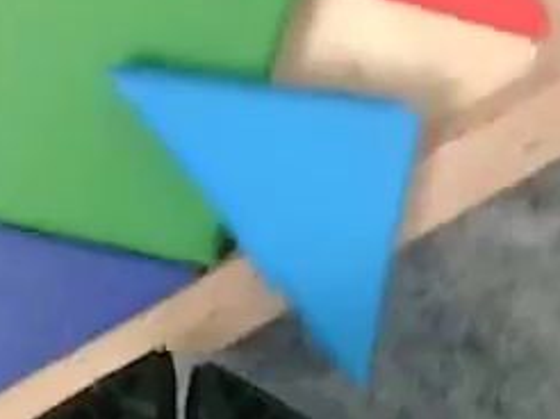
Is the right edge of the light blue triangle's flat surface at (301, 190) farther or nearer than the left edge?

Farther.

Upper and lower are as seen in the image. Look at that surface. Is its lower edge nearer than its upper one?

No.

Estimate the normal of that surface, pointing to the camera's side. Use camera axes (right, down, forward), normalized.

x=0.14, y=0.26, z=-0.96

